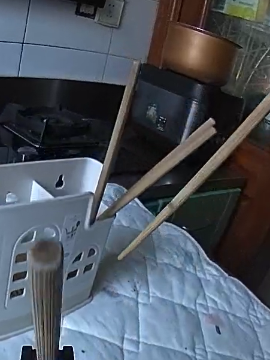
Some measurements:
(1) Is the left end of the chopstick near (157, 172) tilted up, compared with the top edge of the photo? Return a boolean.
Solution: False
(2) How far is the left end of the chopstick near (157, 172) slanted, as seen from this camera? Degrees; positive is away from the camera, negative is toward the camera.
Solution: 15
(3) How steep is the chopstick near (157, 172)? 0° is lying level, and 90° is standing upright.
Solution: 59 degrees
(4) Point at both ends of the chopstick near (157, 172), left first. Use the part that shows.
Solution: (98, 221) and (216, 123)
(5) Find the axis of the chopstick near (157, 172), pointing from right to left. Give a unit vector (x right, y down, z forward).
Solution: (-0.72, 0.62, 0.30)
